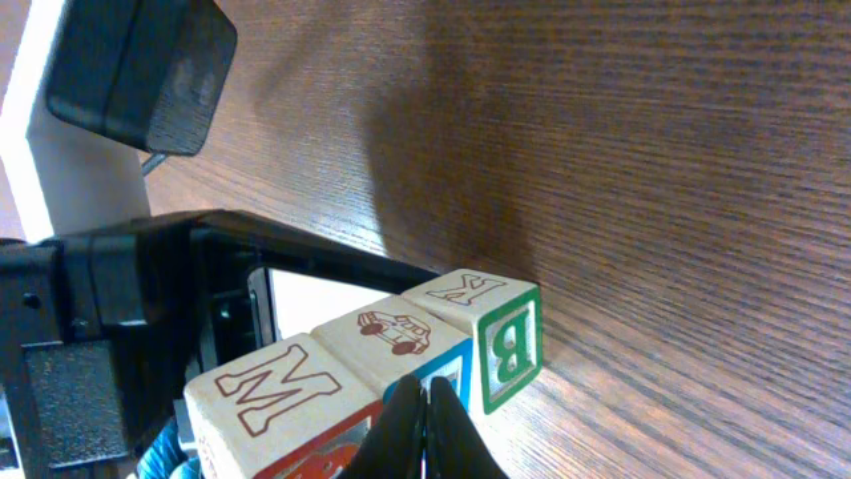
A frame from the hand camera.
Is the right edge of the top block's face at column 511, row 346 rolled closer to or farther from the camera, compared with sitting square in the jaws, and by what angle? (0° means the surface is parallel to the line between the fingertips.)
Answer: Farther by 43 degrees
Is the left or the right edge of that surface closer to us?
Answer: Left
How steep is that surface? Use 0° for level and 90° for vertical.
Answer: 90 degrees
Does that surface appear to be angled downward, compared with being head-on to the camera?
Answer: Yes
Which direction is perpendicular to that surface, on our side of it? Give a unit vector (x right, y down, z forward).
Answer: x=0.69, y=0.08, z=-0.72
